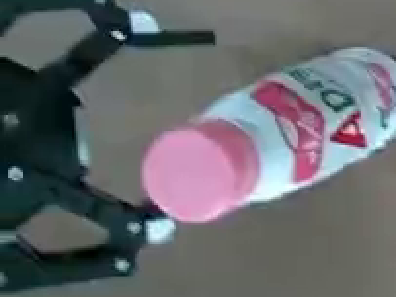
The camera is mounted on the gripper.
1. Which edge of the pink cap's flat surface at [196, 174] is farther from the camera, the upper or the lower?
The lower edge
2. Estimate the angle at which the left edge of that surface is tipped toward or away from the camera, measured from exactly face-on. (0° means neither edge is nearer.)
32 degrees away from the camera
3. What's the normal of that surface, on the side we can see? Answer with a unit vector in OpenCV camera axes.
(-0.52, 0.16, -0.84)
